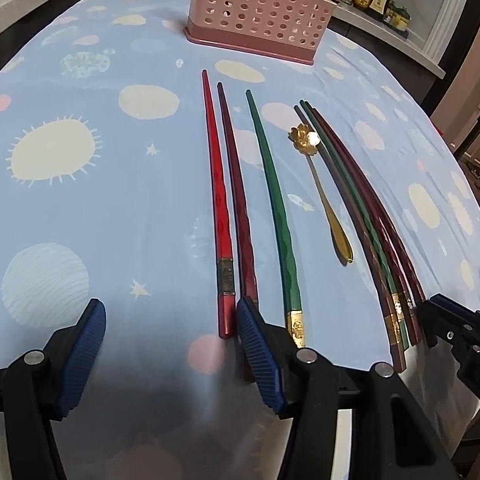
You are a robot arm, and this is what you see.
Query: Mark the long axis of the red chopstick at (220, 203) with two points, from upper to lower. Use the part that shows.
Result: (203, 69) and (228, 338)
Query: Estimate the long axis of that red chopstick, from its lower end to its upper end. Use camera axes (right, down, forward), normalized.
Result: x=-0.10, y=-0.88, z=0.47
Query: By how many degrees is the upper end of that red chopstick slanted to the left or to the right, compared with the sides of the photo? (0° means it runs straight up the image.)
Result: 5° to the left
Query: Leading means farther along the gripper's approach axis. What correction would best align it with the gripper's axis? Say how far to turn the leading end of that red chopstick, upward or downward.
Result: turn it 44° downward
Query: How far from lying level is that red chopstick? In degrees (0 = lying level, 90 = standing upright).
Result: 1°
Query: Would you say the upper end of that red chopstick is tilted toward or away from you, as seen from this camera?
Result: away from me
